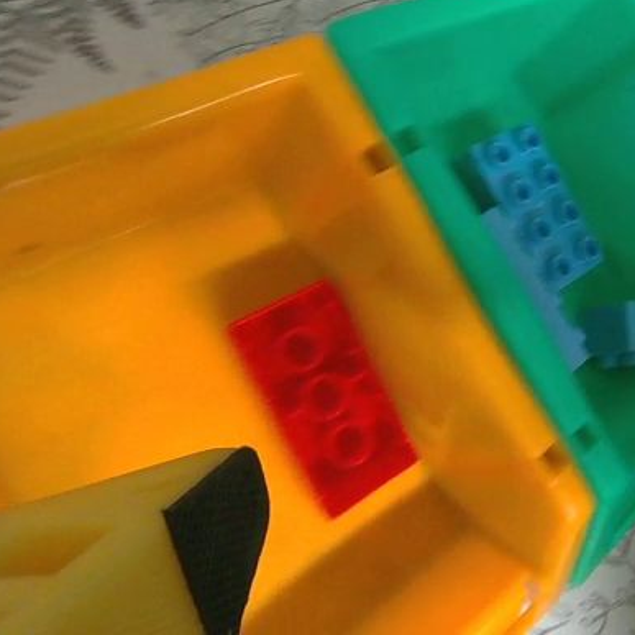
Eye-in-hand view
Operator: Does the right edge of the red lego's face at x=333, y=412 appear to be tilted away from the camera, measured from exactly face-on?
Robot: Yes
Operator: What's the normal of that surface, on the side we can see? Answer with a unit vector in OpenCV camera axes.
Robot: x=0.17, y=-0.15, z=-0.98
